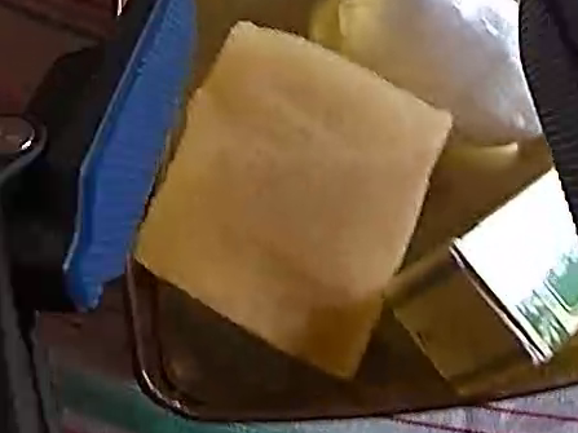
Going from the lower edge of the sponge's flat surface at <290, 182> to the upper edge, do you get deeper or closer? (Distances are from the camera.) Deeper
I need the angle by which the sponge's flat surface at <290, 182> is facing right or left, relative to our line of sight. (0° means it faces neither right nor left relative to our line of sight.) Right by 2 degrees
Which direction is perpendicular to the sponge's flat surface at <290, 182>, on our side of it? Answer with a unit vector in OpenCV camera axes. [0.02, -0.13, -0.99]
